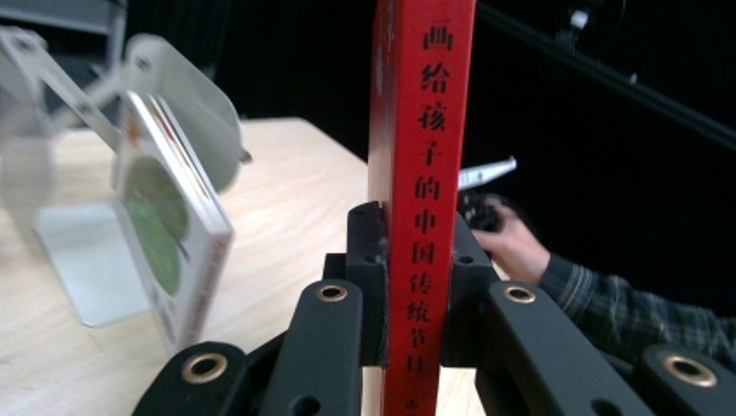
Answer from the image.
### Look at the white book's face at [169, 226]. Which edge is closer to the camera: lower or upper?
The upper edge.

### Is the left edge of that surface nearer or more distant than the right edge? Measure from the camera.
More distant.

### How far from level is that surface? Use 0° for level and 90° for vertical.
90 degrees.

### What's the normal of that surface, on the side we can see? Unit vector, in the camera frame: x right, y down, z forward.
[-0.69, 0.08, -0.72]

